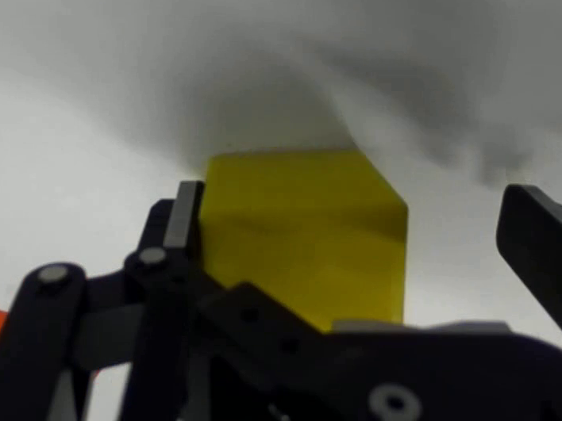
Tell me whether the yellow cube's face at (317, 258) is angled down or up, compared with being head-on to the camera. down
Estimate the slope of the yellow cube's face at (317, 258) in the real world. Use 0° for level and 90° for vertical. 2 degrees
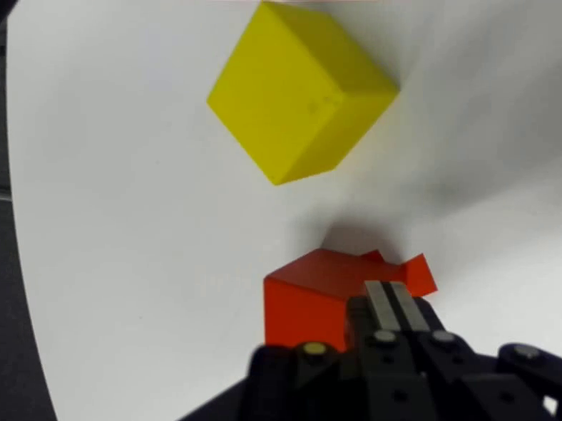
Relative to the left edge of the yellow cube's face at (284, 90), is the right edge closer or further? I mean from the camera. closer
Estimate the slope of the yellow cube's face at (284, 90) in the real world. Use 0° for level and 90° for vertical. 1 degree
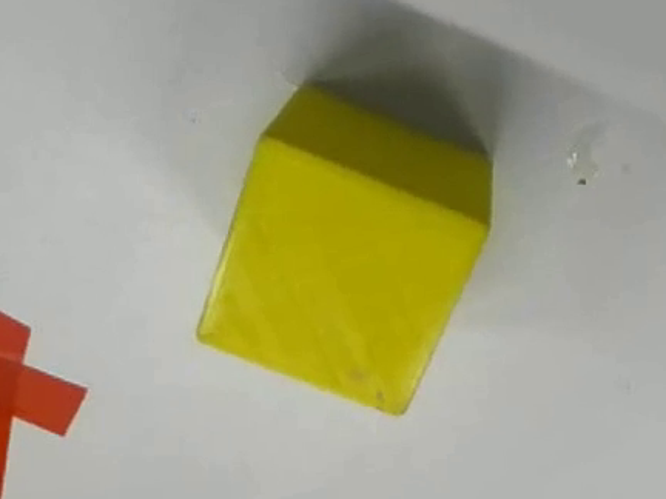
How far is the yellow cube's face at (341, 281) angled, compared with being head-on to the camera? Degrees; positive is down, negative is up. 22
